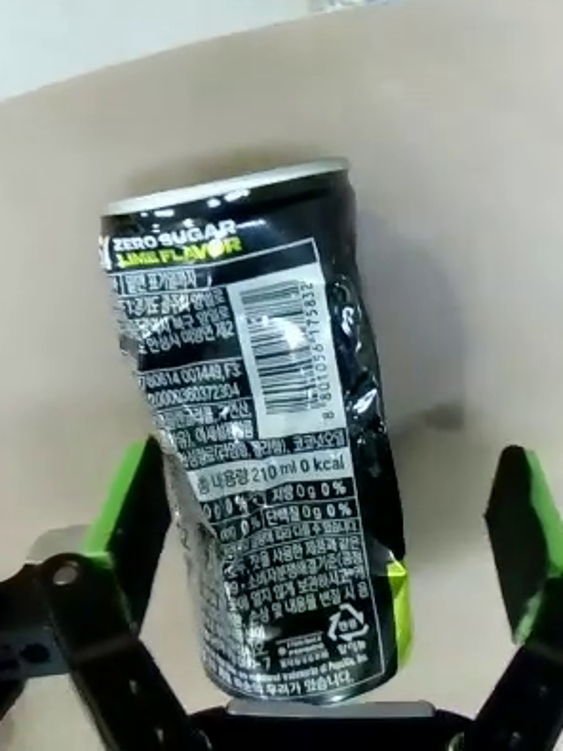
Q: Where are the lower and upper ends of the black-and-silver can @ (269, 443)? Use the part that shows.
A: (329, 704) and (214, 181)
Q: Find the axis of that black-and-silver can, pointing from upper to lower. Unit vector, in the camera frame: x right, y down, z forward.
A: x=0.20, y=0.95, z=0.24
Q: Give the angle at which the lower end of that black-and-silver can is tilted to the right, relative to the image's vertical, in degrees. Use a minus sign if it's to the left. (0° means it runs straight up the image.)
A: 12
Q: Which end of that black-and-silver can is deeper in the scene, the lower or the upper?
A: the lower end
